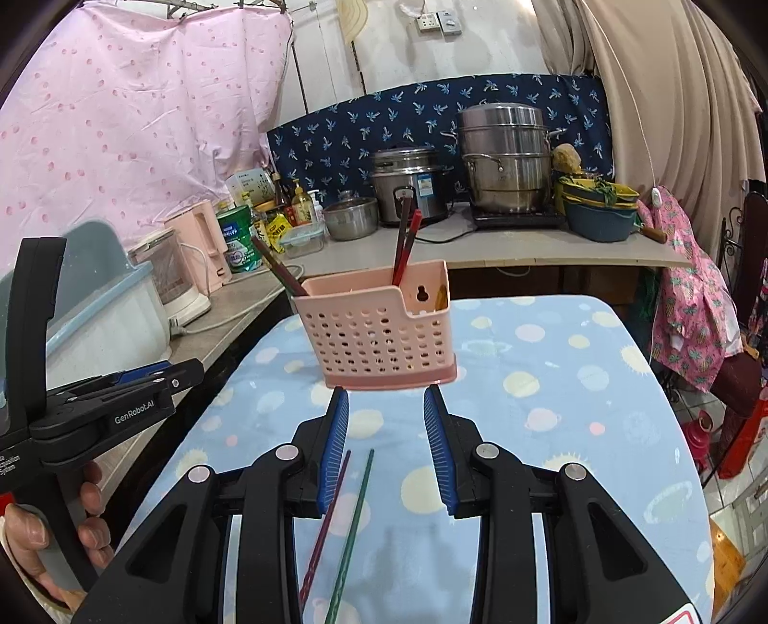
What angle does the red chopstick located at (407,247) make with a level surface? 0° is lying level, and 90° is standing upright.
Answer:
64 degrees
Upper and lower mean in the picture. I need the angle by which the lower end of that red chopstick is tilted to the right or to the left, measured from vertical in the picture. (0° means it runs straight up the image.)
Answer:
to the left by 18 degrees
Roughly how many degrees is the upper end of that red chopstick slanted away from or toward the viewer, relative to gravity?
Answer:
toward the viewer by 7 degrees
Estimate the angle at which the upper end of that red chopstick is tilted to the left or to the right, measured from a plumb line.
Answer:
to the right by 26 degrees
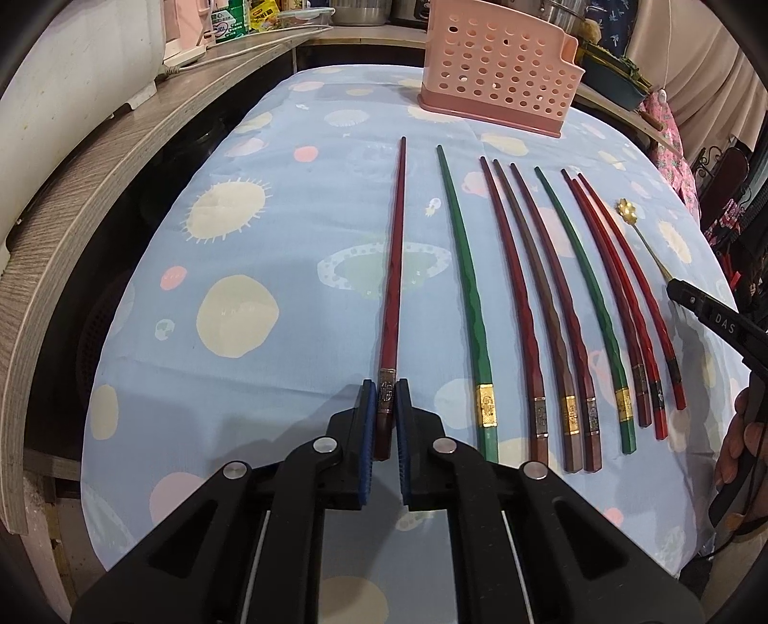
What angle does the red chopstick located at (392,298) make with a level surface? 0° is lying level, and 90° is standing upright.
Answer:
1 degree
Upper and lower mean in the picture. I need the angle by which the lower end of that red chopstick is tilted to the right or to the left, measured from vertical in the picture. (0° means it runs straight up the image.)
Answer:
to the left by 4 degrees
